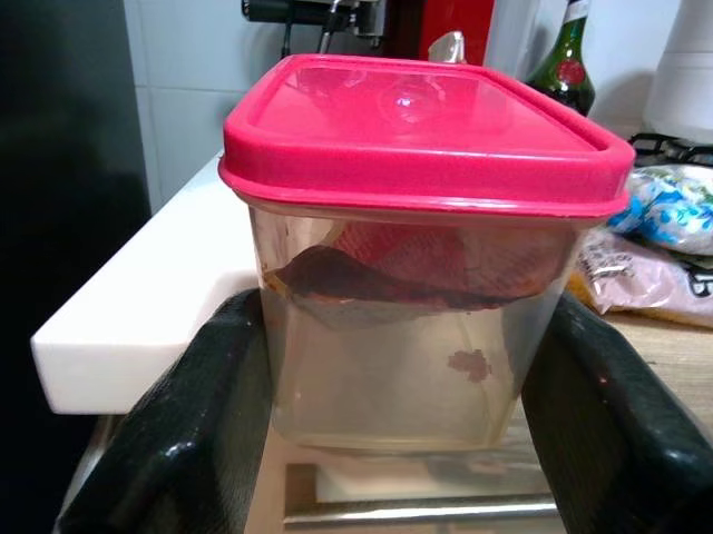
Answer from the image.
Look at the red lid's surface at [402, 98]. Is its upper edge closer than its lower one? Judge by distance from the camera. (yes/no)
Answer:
no
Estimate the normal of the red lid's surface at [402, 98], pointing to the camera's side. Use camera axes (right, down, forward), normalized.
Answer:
[0.06, -0.85, -0.52]
